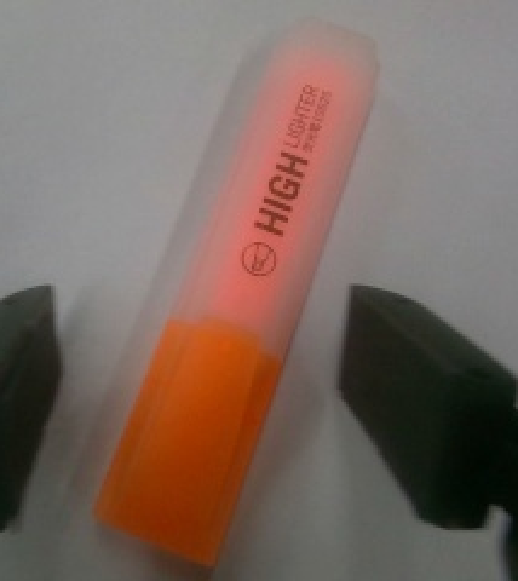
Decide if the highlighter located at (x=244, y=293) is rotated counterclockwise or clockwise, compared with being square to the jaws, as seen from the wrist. clockwise
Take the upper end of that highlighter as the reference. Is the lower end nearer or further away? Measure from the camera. nearer
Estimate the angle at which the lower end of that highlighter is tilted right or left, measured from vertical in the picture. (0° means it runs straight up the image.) 21° left
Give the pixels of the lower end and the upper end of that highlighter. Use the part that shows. (x=150, y=543) and (x=343, y=28)
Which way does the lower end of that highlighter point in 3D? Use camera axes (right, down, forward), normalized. x=-0.33, y=0.91, z=-0.27
